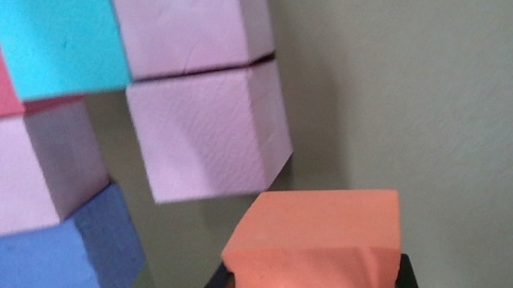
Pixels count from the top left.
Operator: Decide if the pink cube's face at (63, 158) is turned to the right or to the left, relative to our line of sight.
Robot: To the right
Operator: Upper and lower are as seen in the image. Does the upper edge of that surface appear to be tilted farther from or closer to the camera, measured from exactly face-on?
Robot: Farther from the camera
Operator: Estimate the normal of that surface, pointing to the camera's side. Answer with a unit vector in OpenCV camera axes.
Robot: [0.97, -0.20, -0.15]
